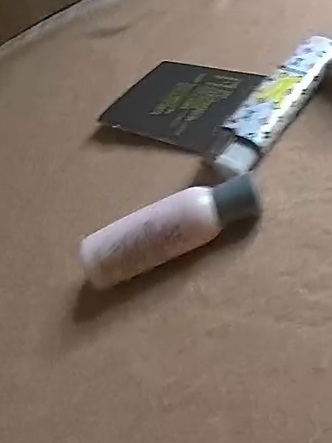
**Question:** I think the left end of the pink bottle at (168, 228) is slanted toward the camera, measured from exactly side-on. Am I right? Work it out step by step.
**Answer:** Ends: left (85, 272); right (255, 190)
Axis, right to left (right, down, forward): (-0.90, 0.38, 0.22)
Result: nope

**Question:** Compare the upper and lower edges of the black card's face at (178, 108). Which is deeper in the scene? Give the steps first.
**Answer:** Normal (right, down, forward): (-0.40, -0.54, -0.74)
Result: upper

